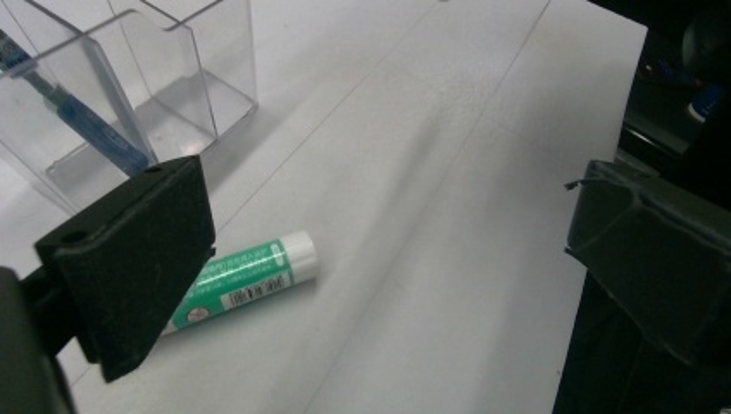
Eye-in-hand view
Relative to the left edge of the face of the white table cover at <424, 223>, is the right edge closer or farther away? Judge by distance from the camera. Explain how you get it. Normal (right, down, forward): x=0.17, y=-0.49, z=-0.86
Result: Farther away.
